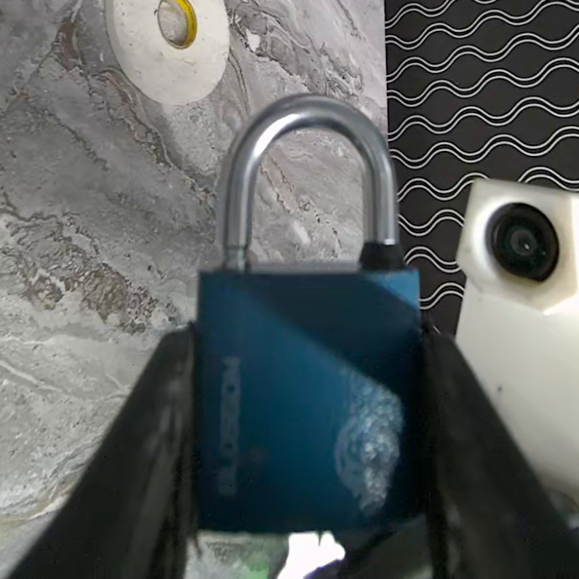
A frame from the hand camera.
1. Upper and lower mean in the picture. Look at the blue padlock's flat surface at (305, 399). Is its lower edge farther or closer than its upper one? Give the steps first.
Normal (right, down, forward): x=0.01, y=0.17, z=-0.98
Result: Farther
